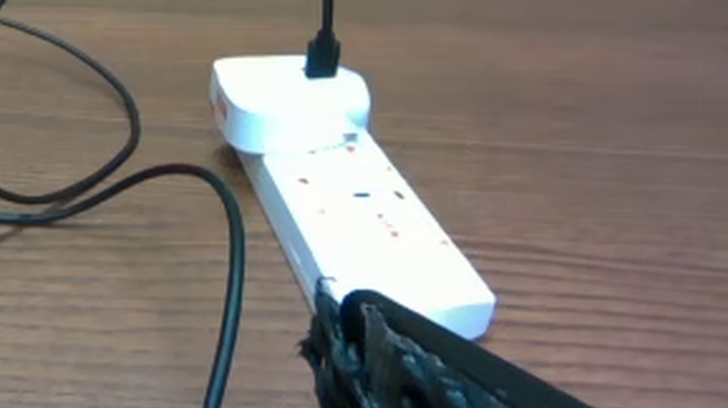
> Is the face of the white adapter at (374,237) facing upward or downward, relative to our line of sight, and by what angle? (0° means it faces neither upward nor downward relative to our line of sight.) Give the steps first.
Normal (right, down, forward): (0.19, -0.80, -0.57)
Result: upward by 53°
